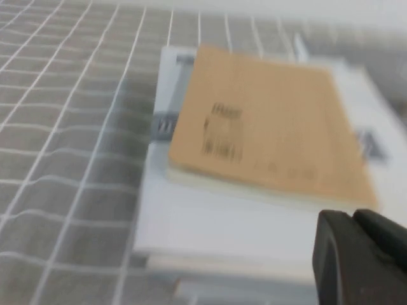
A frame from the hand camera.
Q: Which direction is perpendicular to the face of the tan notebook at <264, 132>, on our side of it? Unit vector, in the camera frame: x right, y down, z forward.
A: [0.18, -0.78, -0.60]
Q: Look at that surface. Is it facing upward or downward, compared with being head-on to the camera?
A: upward
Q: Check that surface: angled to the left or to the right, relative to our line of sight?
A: to the right
